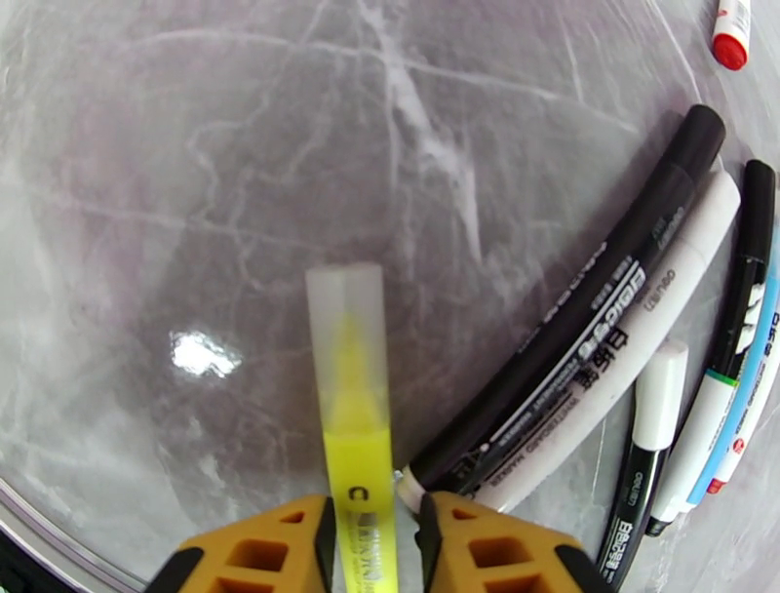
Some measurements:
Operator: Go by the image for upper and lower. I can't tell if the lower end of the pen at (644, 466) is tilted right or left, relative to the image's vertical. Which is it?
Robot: Left
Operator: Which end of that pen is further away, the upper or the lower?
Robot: Lower
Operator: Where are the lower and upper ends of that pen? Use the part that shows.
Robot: (601, 586) and (666, 339)
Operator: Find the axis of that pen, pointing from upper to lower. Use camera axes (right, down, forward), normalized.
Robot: [0.10, 0.97, 0.21]
